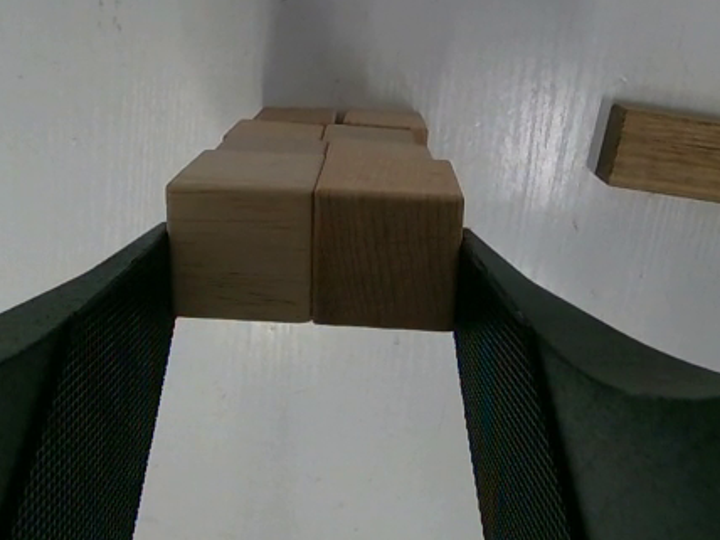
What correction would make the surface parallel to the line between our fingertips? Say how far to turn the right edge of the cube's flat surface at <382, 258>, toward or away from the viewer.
turn it 2 degrees away from the viewer

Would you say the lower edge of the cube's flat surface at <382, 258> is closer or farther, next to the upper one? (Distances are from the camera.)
farther

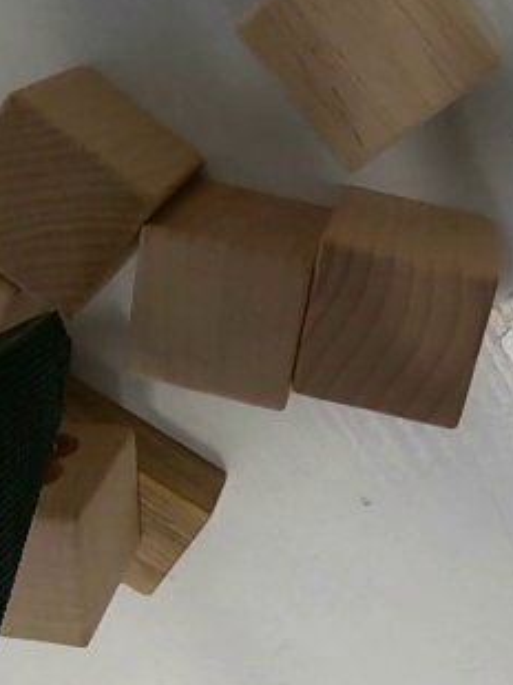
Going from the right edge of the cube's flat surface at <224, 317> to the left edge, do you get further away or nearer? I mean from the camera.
further away

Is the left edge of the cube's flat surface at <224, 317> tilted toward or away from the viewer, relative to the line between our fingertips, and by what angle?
6 degrees away

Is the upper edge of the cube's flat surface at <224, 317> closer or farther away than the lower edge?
closer

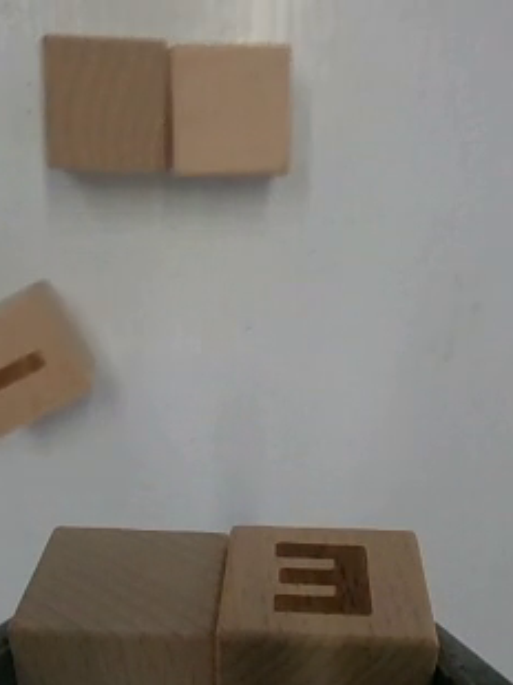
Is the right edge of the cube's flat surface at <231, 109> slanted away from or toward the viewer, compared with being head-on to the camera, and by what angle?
8 degrees away

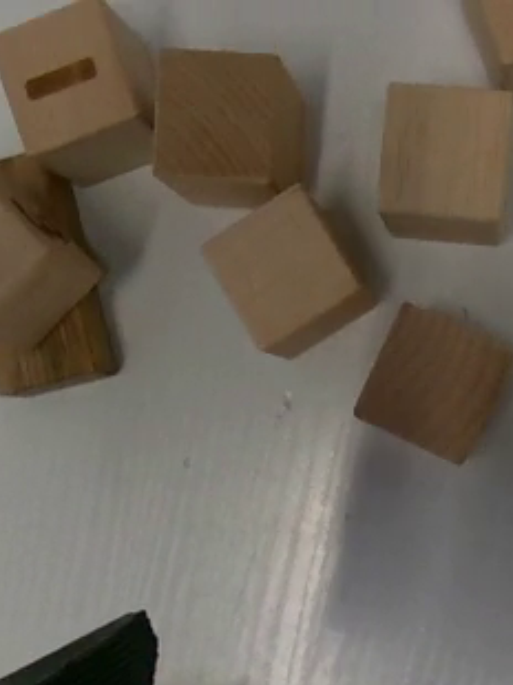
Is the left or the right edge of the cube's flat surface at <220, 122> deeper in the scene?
left

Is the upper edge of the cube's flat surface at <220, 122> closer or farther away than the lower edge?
farther away

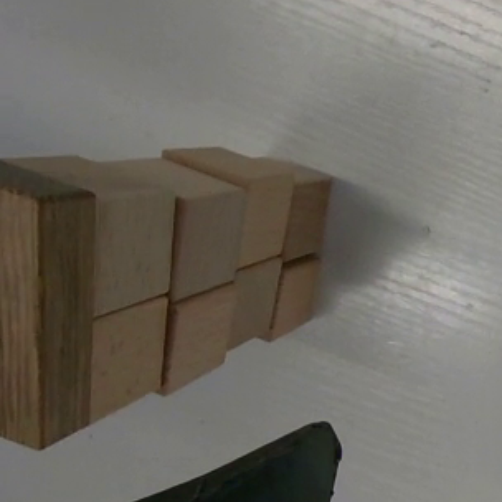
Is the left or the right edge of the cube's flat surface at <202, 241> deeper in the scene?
right

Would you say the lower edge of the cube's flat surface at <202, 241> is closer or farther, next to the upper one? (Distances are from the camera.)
farther

